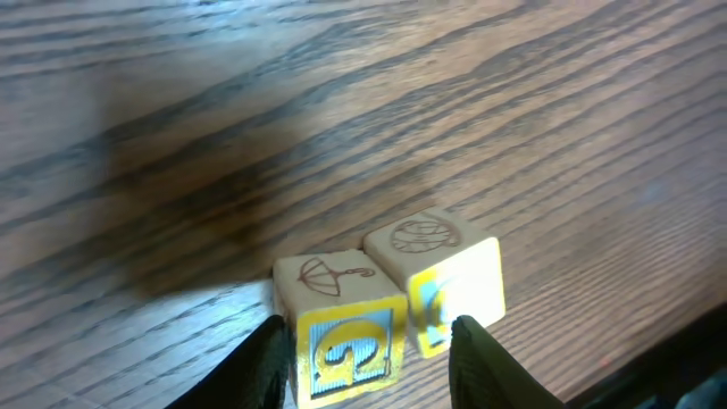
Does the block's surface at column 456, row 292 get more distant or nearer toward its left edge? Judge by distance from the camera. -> Nearer.
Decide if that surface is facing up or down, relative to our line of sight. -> Down.
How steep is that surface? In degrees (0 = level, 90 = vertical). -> 7°.
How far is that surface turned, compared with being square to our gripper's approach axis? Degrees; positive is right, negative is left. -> 22
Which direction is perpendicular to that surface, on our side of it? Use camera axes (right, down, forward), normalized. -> (0.35, 0.17, -0.92)
